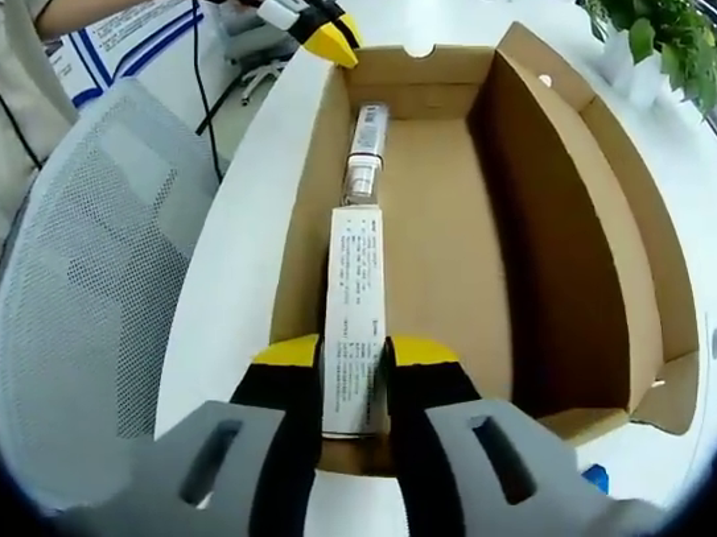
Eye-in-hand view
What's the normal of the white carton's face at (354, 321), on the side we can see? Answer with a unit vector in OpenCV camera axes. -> [0.00, -0.40, -0.92]
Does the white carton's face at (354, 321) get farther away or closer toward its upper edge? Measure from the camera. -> farther away
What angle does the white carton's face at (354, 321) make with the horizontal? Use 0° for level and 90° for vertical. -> 8°
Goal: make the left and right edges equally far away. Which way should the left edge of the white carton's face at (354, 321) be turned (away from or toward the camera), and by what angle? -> turn it toward the camera by 1°
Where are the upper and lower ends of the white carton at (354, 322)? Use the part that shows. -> (356, 205) and (351, 437)
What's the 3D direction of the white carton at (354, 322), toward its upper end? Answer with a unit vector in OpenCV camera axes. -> [0.01, -0.91, 0.40]
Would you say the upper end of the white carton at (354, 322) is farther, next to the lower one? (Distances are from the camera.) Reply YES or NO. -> YES
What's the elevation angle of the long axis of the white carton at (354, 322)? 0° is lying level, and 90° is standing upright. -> 1°
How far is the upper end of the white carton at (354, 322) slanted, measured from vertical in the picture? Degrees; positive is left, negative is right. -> -1
